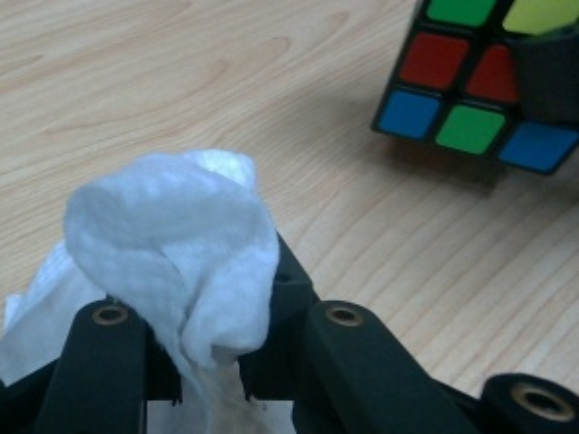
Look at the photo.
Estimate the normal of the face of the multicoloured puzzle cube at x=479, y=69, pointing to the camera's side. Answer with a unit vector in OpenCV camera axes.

(-0.29, 0.64, -0.72)

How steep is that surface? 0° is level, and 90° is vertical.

87 degrees

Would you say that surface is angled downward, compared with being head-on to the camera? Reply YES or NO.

YES

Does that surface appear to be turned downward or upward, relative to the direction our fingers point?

downward

